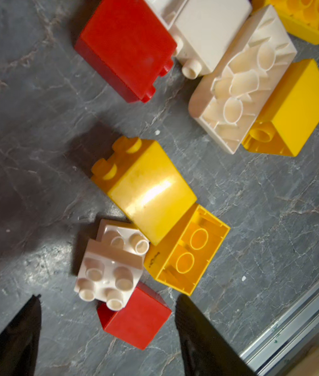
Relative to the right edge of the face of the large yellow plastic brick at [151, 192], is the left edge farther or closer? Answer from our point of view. Closer.
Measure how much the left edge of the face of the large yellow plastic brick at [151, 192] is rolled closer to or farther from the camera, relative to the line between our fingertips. 17 degrees closer to the camera.
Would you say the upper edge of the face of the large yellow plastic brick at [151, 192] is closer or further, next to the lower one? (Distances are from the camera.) Closer.
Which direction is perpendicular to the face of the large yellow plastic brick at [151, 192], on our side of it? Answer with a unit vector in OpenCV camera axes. x=0.51, y=0.24, z=-0.82
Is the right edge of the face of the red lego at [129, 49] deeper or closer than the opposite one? Deeper.
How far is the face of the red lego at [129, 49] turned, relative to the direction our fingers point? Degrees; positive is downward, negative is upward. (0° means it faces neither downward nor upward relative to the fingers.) -13
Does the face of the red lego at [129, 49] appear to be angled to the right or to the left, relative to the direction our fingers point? To the right.
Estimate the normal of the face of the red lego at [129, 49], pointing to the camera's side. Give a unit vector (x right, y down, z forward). x=0.51, y=0.23, z=-0.83
